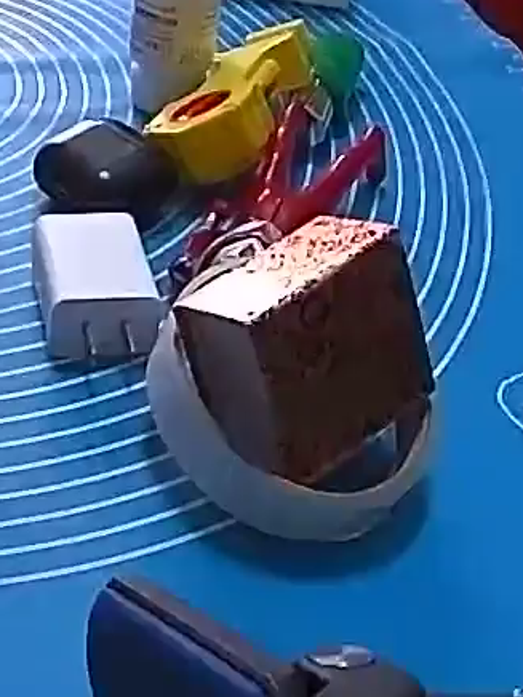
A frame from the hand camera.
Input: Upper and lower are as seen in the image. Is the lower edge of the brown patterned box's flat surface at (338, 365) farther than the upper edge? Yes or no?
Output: Yes
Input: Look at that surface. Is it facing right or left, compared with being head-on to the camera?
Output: Right
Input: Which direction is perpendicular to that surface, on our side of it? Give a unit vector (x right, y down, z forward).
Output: [0.63, 0.17, -0.76]
